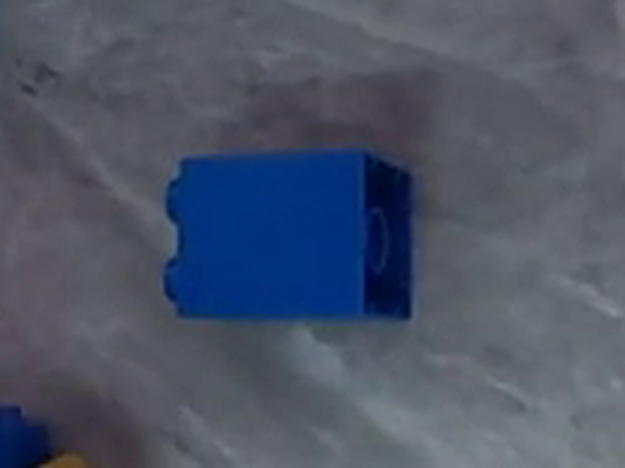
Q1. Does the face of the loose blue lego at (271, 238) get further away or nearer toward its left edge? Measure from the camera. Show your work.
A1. Normal (right, down, forward): x=-0.35, y=-0.09, z=-0.93
Result: Further away

